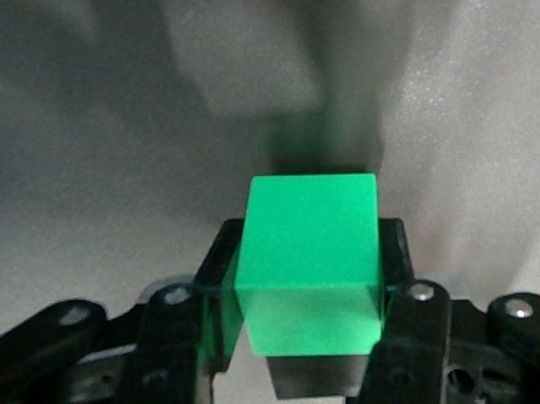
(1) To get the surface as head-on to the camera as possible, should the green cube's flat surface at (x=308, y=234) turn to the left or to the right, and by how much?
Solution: turn it 3 degrees to the right
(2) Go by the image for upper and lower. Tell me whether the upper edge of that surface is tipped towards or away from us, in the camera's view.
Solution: away from us
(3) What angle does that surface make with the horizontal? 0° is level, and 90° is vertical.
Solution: 88 degrees
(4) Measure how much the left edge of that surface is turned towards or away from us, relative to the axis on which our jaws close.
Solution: 1 degree towards us
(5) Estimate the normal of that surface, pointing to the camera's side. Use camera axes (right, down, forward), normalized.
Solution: x=-0.09, y=-0.66, z=-0.75
